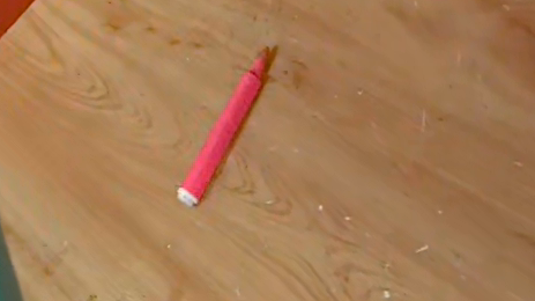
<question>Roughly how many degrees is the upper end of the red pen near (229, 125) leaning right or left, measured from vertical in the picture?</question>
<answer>right by 29°</answer>
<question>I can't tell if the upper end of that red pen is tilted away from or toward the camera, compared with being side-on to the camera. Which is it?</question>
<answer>away</answer>
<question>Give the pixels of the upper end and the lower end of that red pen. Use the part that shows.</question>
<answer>(271, 48) and (186, 203)</answer>
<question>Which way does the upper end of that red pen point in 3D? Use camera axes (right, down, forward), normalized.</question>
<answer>x=0.47, y=-0.82, z=0.32</answer>
